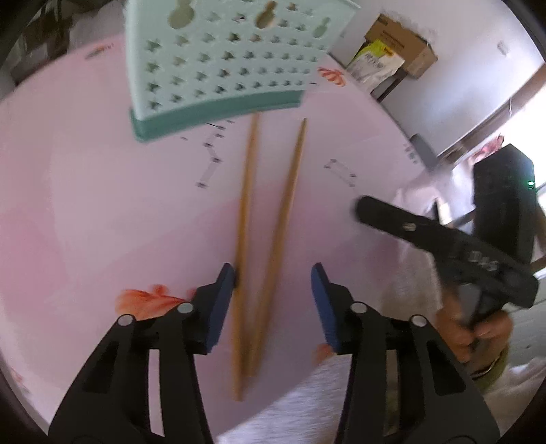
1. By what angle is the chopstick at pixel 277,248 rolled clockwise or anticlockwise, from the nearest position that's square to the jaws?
16° clockwise
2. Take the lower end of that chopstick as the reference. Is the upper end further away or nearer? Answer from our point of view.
further away
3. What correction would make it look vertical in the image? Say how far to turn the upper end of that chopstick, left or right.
turn it 12° left
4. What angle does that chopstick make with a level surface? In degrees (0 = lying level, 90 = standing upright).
0°
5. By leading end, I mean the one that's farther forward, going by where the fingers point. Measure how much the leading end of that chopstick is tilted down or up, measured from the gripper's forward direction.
47° up
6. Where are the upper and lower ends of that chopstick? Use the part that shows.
304,118 and 248,375
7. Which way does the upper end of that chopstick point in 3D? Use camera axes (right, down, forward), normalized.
(0.21, -0.87, 0.44)
